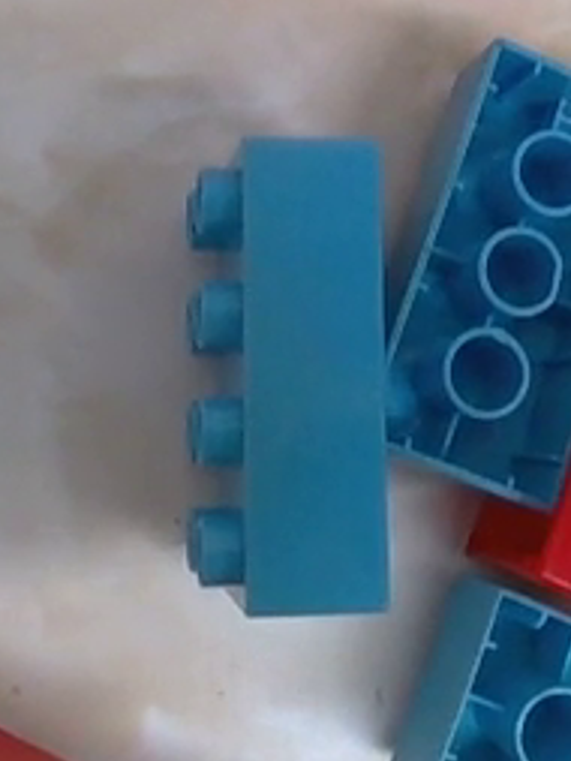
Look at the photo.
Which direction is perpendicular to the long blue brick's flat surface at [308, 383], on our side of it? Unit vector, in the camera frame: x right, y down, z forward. [0.11, -0.04, -0.99]
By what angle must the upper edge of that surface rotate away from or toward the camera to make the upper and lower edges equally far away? turn it toward the camera by 2 degrees
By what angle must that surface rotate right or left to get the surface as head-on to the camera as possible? turn it left by 8 degrees
